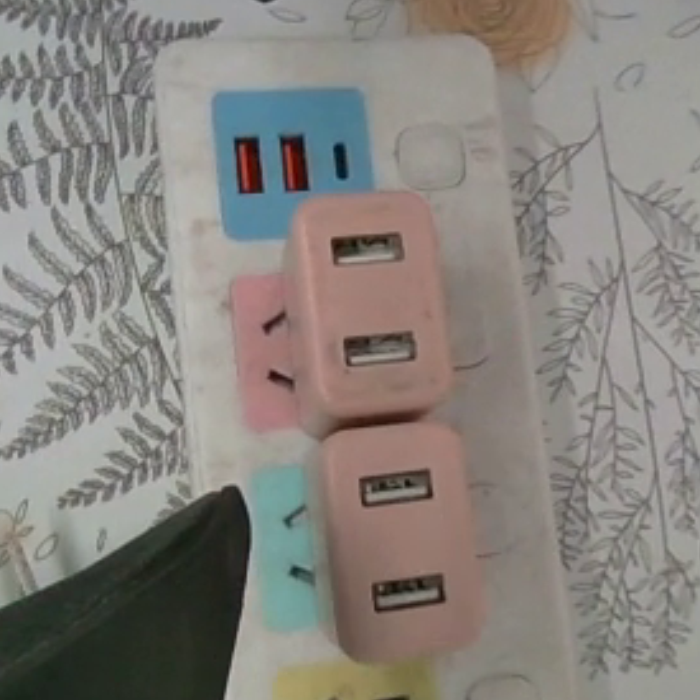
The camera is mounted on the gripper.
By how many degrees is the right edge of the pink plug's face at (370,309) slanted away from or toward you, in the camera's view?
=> away from me by 7°
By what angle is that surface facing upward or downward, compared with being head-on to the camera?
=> upward by 12°
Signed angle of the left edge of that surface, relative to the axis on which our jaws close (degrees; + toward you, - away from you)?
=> 14
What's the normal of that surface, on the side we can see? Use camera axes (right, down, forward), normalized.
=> [0.10, -0.17, -0.98]
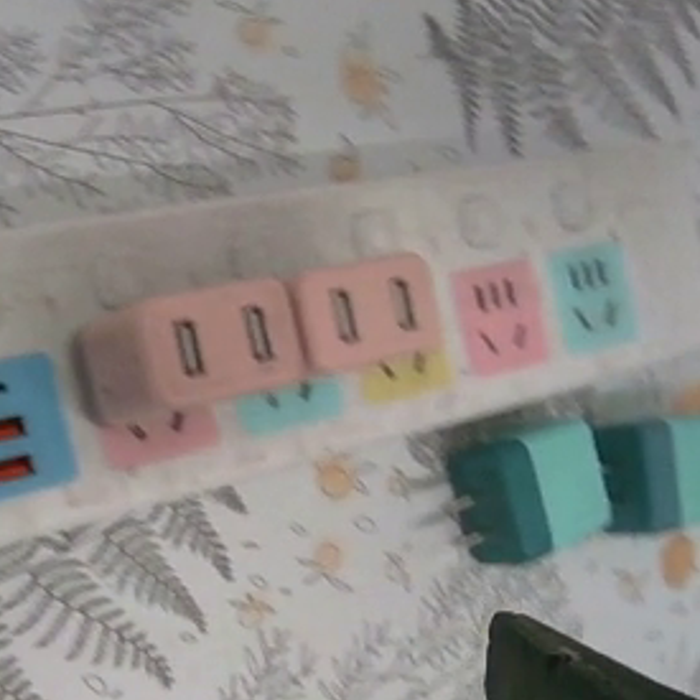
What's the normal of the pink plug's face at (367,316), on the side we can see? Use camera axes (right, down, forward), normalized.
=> [0.58, -0.15, -0.80]
